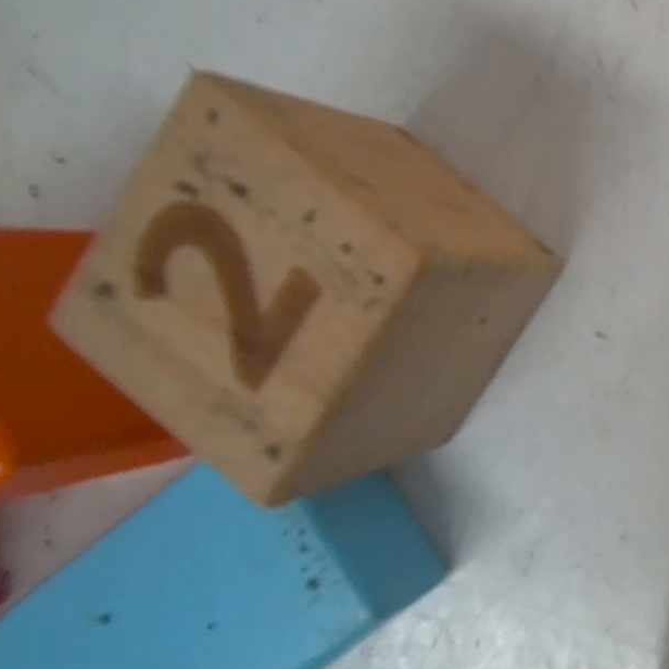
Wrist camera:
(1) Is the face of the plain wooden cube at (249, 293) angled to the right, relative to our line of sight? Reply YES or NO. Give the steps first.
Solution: Normal (right, down, forward): x=-0.63, y=0.08, z=-0.77
Result: NO
